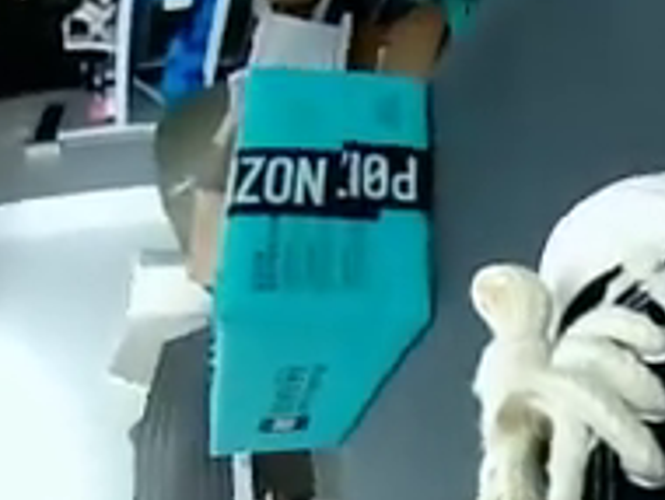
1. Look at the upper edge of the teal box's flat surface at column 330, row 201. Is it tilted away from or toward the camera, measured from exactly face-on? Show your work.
Normal (right, down, forward): [0.19, -0.49, -0.85]
Result: Away from the camera.
